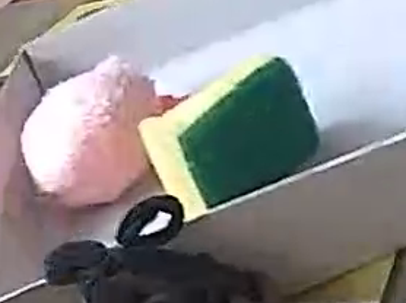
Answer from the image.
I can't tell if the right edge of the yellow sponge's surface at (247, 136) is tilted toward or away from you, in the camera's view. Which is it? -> away
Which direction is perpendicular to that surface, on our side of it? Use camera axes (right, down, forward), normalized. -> x=0.55, y=0.02, z=-0.83
